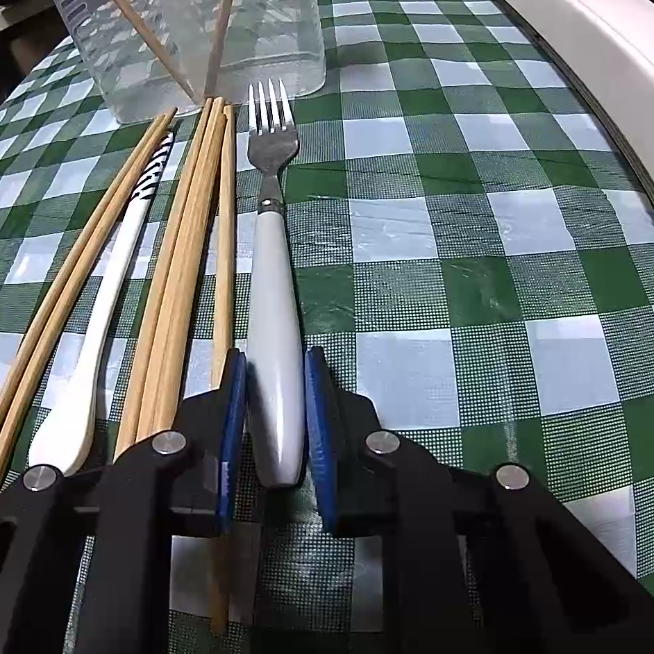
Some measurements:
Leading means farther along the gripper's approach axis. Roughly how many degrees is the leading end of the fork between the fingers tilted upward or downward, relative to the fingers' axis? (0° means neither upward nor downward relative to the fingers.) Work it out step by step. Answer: Ends: upper column 270, row 79; lower column 276, row 487
Axis, lower to upper (right, down, forward): x=-0.09, y=-0.84, z=0.54
Fingers: x=-0.12, y=-0.41, z=0.91
Result: up by 33°
